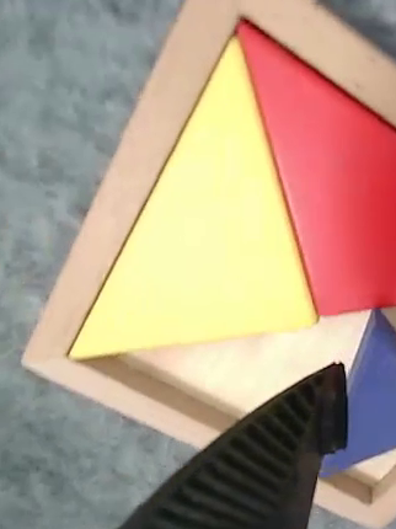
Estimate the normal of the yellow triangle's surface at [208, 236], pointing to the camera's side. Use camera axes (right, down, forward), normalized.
(-0.29, 0.44, -0.85)

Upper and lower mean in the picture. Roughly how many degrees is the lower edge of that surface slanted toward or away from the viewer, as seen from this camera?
25° away

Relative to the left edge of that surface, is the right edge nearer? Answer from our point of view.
yep

